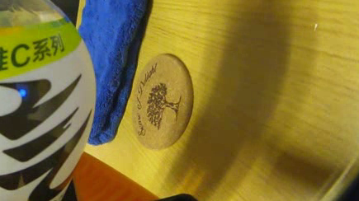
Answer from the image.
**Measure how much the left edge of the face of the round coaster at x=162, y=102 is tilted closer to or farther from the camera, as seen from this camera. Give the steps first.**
Normal (right, down, forward): [-0.80, 0.04, -0.60]
Result: 57 degrees farther from the camera.

